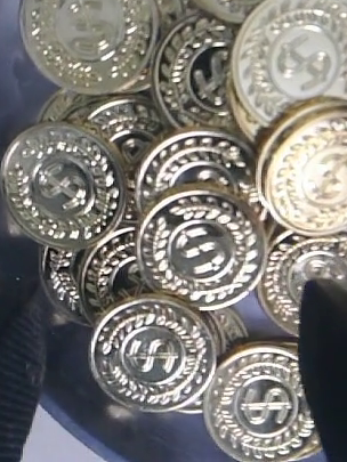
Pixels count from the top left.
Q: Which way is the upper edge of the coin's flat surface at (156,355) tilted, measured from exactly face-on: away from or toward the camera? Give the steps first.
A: Normal (right, down, forward): [-0.03, 0.32, -0.95]
Result: toward the camera
